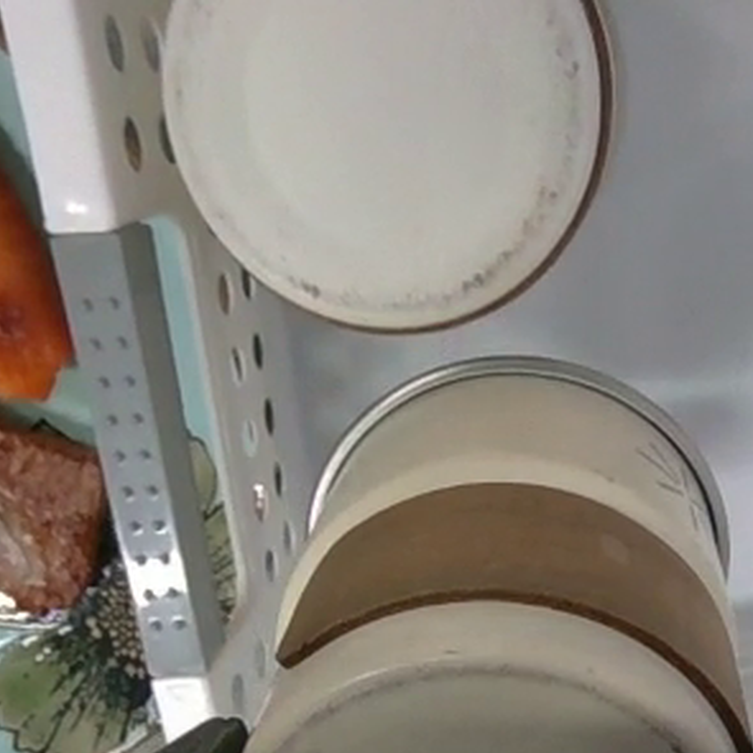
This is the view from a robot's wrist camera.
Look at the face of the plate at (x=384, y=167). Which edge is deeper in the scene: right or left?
The left edge.

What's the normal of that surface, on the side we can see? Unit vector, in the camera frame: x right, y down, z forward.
[-0.17, 0.24, -0.96]

